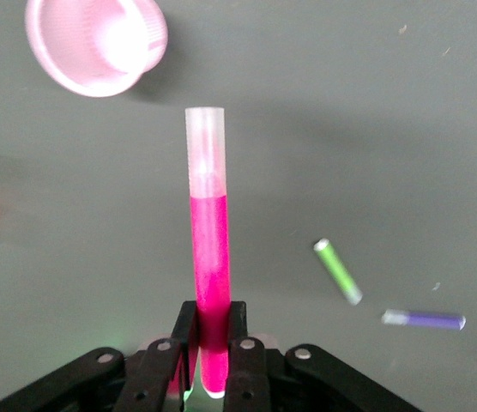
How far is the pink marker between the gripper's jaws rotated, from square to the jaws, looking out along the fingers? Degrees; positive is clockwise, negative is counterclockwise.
0
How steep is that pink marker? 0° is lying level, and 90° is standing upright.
17°
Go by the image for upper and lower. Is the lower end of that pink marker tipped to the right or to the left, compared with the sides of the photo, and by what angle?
Right by 2°
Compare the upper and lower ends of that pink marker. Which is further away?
Lower
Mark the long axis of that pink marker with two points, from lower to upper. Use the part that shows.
(217,398) and (205,107)
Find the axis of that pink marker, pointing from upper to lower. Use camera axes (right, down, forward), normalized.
x=0.02, y=0.98, z=0.22
